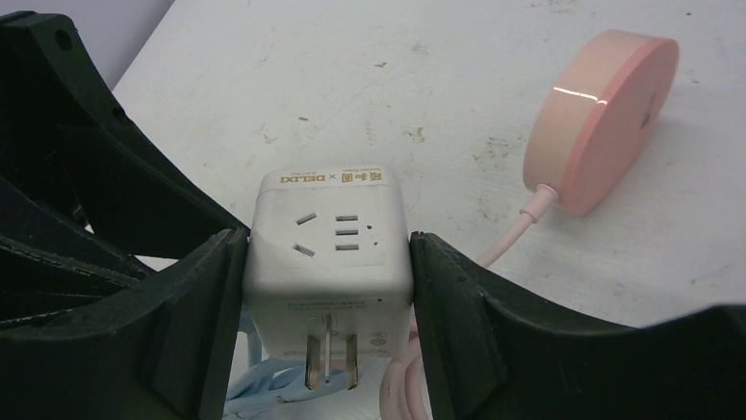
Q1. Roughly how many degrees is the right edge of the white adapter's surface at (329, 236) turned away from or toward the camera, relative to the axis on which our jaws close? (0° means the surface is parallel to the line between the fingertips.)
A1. Toward the camera by 5 degrees.

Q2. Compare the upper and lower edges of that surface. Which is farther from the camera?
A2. The upper edge.

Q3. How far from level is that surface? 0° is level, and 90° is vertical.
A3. 25 degrees.

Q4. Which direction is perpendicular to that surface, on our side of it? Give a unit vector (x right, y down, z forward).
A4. x=-0.01, y=-0.63, z=-0.78

